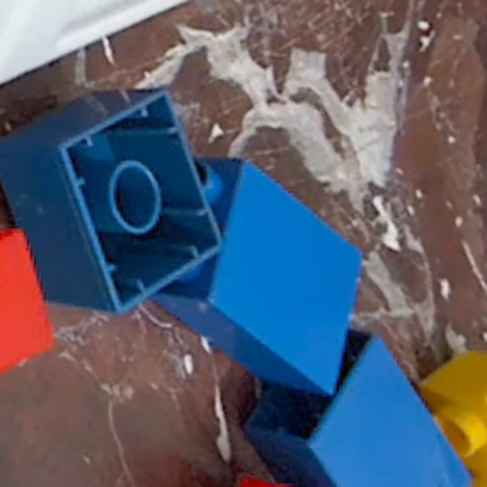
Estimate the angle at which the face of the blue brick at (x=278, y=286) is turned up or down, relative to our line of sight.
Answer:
down by 3°
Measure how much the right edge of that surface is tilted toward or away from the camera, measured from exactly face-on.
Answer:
away from the camera by 52°
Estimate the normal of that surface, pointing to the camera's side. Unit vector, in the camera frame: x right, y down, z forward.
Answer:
(0.78, 0.01, -0.63)
